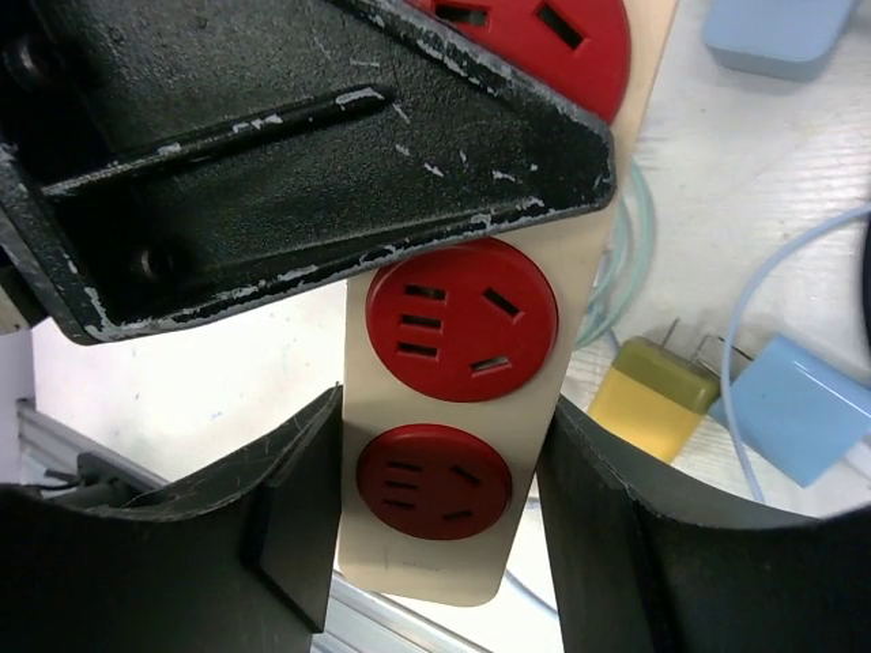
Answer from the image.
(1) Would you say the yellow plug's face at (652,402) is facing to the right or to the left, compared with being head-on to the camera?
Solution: Left
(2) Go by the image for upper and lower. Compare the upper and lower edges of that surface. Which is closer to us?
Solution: The upper edge
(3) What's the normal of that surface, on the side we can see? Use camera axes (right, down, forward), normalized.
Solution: [-0.53, 0.12, -0.84]
